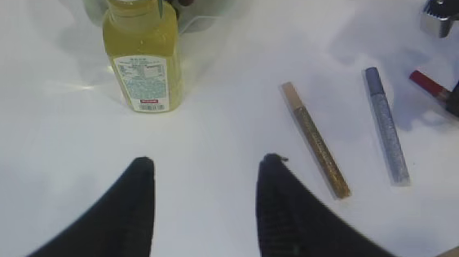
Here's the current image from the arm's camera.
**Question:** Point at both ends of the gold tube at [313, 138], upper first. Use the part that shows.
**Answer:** [285, 83] and [344, 197]

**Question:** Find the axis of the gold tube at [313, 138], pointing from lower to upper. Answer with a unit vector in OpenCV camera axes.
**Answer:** [-0.36, -0.88, 0.30]

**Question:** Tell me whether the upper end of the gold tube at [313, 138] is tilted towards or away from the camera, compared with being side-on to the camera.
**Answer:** away from the camera

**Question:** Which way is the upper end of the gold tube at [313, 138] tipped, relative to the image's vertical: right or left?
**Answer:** left

